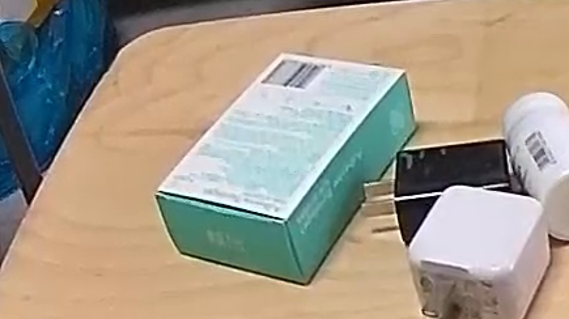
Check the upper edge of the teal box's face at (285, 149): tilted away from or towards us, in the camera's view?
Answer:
away
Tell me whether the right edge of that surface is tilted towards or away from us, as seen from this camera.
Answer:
towards
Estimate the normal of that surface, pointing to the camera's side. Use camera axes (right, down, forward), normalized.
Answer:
(-0.25, -0.80, -0.55)
